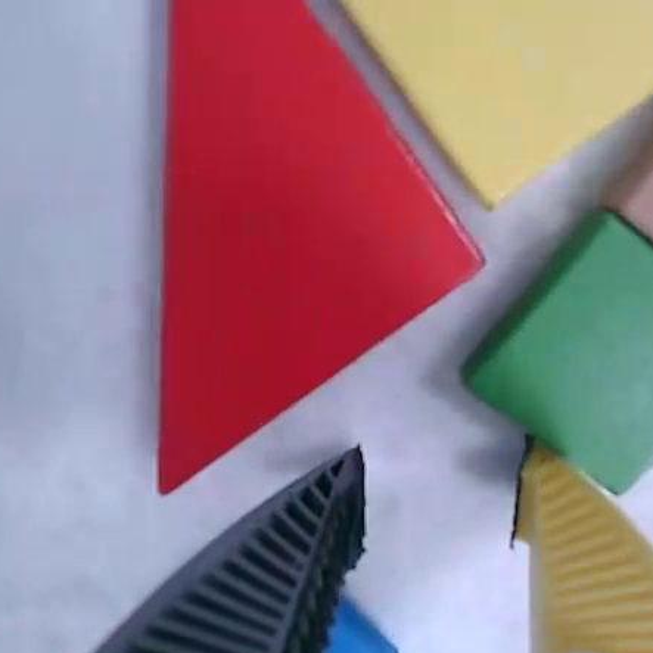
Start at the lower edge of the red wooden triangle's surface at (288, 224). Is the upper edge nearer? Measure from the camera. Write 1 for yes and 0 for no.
1
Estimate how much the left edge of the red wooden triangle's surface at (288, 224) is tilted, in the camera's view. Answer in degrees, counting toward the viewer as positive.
-11
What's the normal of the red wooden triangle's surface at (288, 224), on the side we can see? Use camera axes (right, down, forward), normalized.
x=-0.13, y=0.29, z=-0.95
